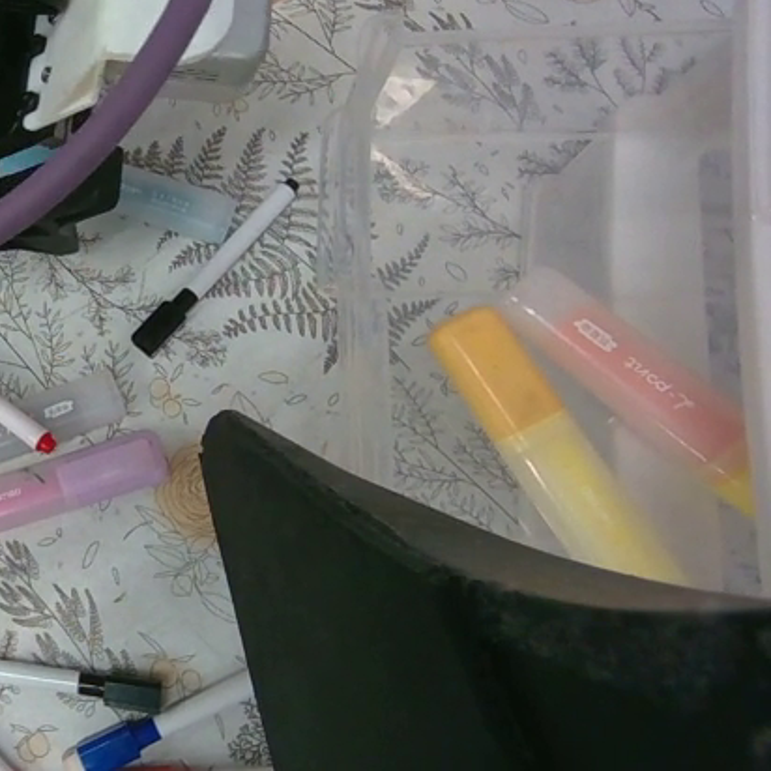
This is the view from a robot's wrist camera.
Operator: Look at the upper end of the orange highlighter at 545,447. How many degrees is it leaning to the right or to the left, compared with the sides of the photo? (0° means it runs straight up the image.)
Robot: 36 degrees left.
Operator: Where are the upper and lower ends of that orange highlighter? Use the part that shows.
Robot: 453,317 and 652,596
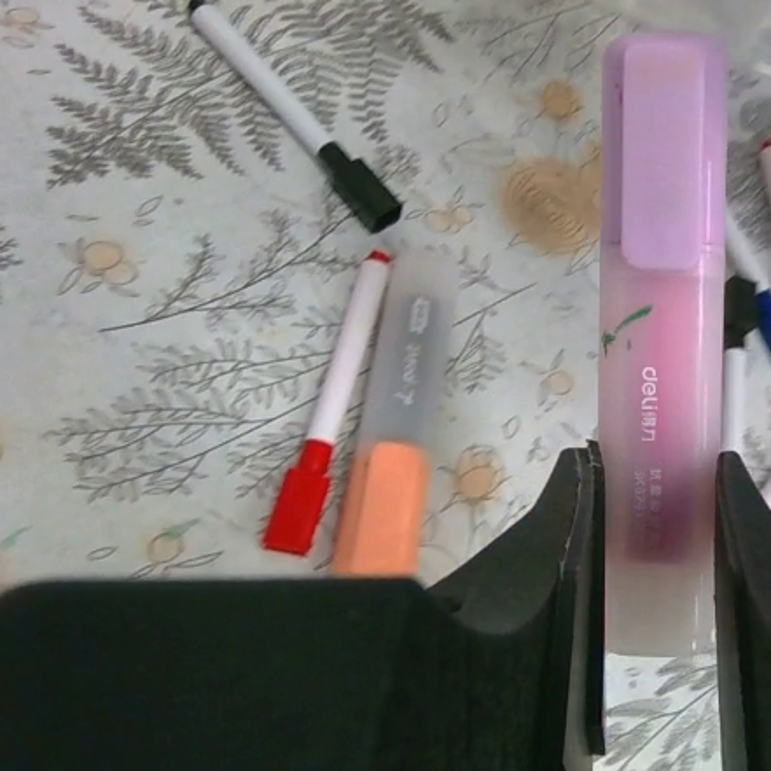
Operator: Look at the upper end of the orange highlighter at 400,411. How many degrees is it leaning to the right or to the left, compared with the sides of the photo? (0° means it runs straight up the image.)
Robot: 9 degrees right.
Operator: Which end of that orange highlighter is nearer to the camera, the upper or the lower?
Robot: Lower.
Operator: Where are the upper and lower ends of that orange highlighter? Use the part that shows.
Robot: 427,252 and 373,577
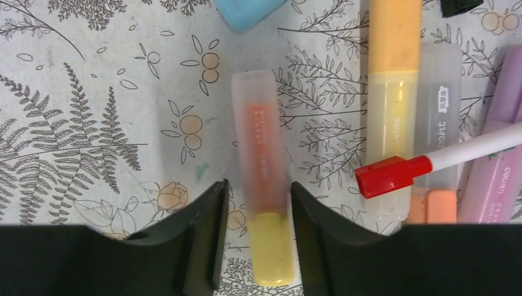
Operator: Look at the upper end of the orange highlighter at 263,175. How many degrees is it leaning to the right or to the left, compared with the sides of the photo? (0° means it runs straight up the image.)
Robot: 7 degrees left.
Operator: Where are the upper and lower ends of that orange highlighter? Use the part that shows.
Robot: 251,71 and 276,286
